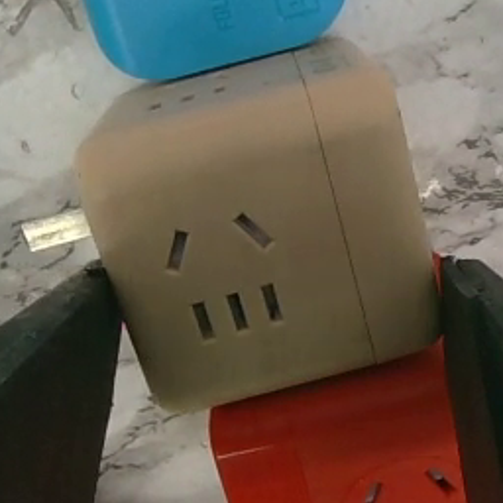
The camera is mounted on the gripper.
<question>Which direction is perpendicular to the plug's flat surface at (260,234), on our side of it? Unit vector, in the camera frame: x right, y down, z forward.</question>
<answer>[0.00, 0.34, -0.94]</answer>
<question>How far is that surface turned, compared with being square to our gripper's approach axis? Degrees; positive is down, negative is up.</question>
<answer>-35</answer>
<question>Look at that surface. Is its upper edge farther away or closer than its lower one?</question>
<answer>Closer.</answer>
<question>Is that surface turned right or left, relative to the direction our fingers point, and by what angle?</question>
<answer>Right by 7 degrees.</answer>
